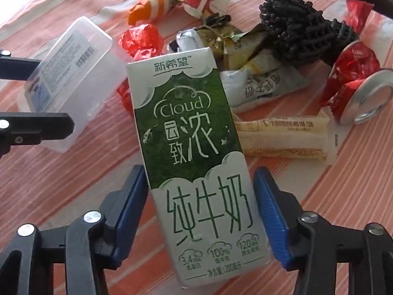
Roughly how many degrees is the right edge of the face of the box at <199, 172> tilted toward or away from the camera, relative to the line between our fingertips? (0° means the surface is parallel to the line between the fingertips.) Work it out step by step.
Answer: Normal (right, down, forward): [0.05, -0.12, -0.99]
Line between the fingertips: [1.00, 0.00, -0.01]
Result: Away from the camera by 3°.
